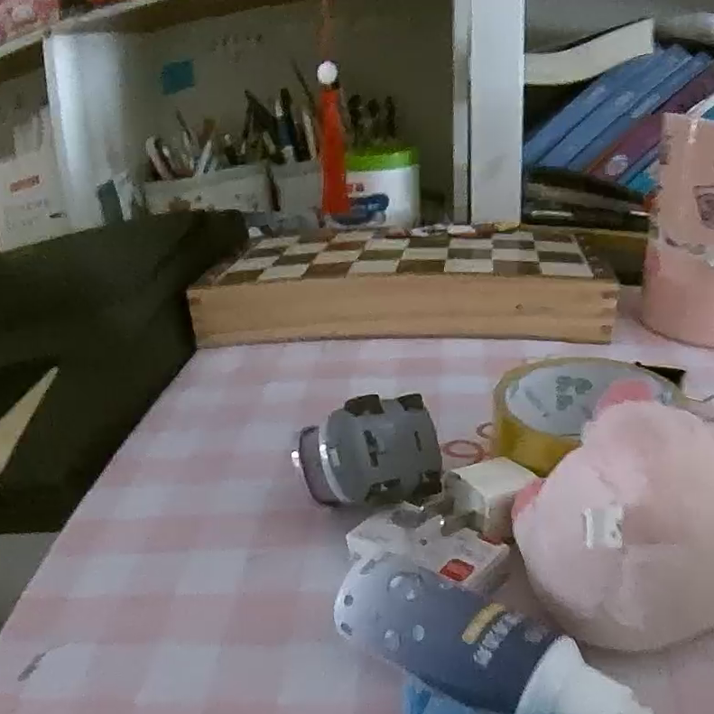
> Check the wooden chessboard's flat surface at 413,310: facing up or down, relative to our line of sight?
down
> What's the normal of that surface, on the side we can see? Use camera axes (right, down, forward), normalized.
x=-0.17, y=0.29, z=-0.94
